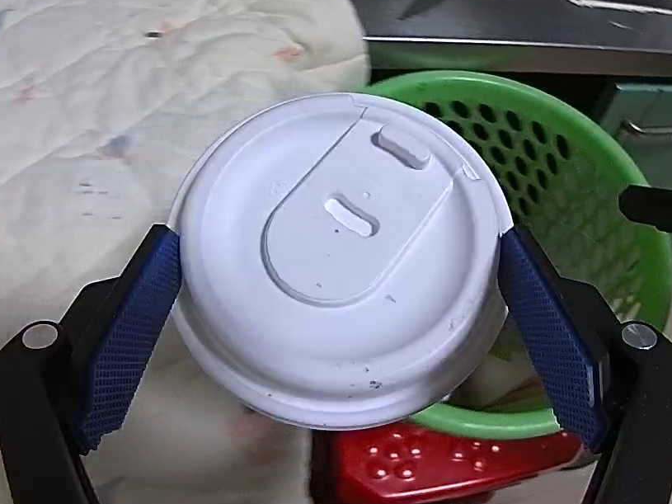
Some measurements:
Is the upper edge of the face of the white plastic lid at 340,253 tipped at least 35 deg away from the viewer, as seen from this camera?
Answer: no
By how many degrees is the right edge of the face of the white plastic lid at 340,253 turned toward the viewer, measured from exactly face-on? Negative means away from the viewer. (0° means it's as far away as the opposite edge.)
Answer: -1
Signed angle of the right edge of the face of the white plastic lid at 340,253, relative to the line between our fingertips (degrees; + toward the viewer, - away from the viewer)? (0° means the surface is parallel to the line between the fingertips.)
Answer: 0
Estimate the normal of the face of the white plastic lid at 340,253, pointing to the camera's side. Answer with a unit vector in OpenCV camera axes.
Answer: [0.02, -0.29, -0.96]
